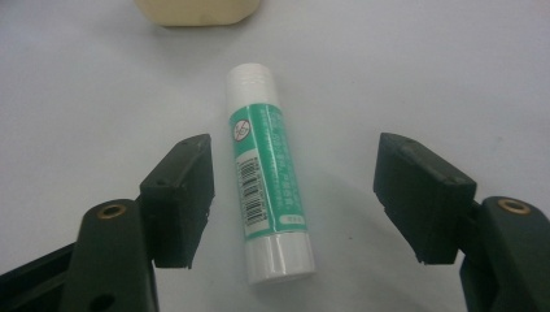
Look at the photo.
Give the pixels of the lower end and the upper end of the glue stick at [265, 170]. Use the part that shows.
[282, 281] and [248, 63]
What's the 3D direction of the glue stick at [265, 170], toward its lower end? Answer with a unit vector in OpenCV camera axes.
(0.16, 0.88, -0.44)
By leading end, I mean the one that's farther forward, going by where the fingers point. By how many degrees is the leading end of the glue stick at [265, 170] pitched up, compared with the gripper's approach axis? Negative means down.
46
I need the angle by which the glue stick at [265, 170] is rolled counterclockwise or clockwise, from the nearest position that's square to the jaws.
13 degrees counterclockwise.
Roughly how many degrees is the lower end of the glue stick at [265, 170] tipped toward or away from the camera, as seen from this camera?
27 degrees toward the camera.
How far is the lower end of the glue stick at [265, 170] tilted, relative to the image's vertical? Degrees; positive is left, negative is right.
-9
